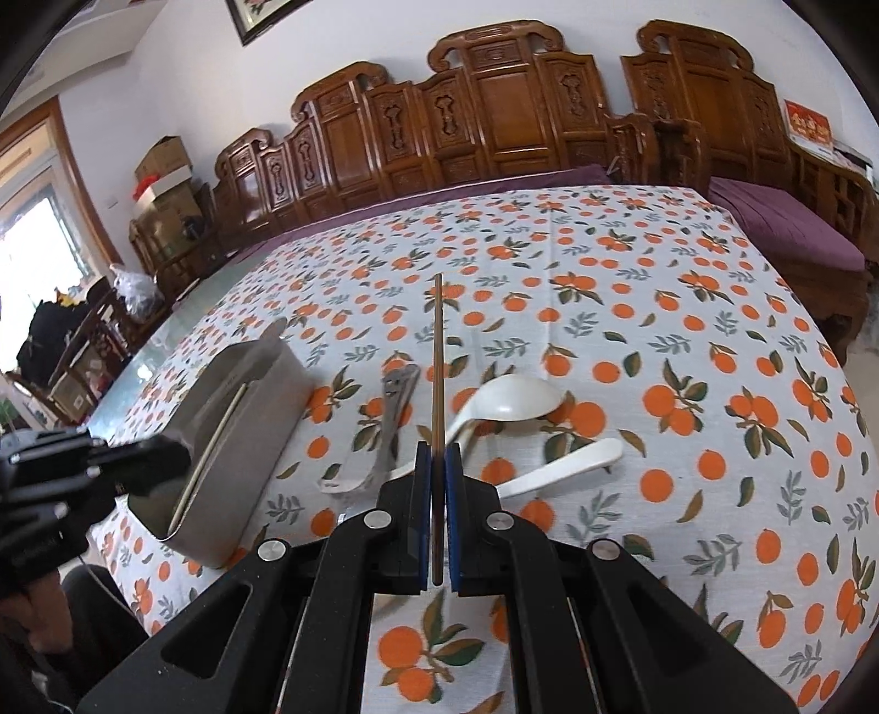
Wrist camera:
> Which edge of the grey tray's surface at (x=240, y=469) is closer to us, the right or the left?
the left edge
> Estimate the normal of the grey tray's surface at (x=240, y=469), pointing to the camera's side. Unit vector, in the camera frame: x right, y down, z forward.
[0.94, -0.03, -0.35]
